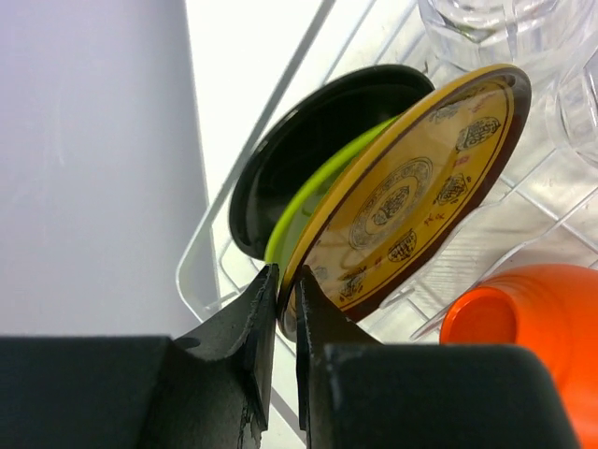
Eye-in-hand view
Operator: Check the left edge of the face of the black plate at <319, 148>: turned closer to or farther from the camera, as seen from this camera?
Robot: Closer.
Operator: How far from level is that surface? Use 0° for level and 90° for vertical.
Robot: 59°.
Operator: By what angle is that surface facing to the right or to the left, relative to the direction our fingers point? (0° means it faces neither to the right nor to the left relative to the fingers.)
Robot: Right by 20°.
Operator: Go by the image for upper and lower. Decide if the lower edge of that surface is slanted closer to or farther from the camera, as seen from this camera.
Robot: Farther.
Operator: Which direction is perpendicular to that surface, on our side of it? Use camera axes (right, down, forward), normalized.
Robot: x=0.34, y=0.62, z=-0.71
